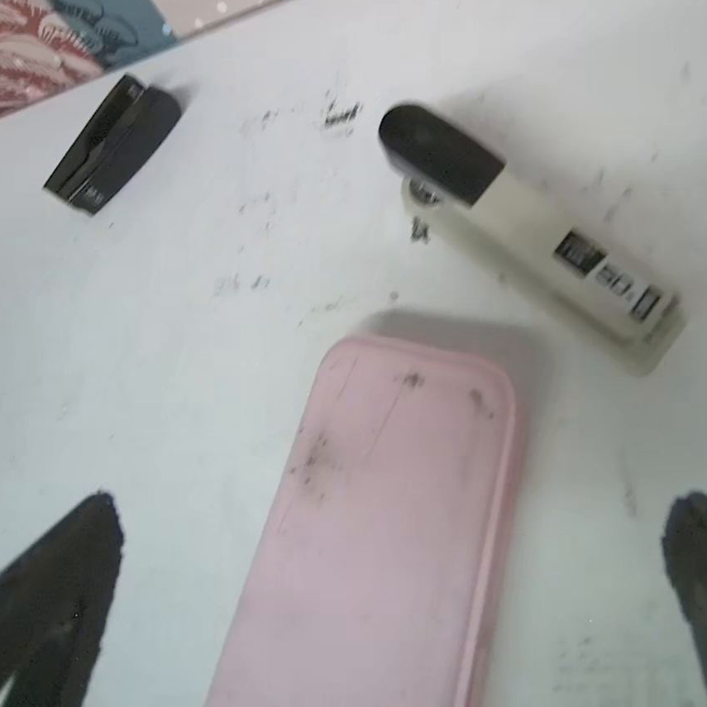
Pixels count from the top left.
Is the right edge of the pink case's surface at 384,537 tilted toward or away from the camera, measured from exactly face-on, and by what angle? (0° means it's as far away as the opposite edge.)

22° toward

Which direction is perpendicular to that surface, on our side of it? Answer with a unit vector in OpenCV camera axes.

x=-0.42, y=-0.32, z=-0.85

